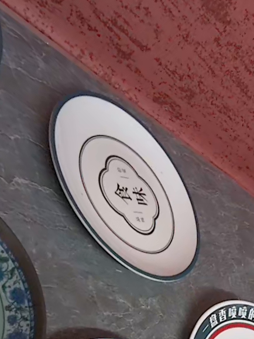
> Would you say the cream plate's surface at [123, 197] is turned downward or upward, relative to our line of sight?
Upward.
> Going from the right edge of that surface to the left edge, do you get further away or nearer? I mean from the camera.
Nearer.
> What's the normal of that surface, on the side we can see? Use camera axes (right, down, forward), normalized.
x=0.65, y=-0.53, z=-0.54
